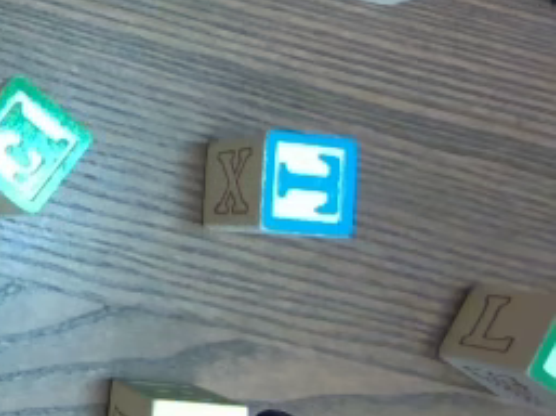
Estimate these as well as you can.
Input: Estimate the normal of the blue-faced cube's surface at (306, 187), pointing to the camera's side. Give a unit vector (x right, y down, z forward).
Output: [0.58, -0.04, -0.81]
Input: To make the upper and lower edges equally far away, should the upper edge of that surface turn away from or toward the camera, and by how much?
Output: turn it toward the camera by 5 degrees
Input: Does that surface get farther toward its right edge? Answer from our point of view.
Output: yes
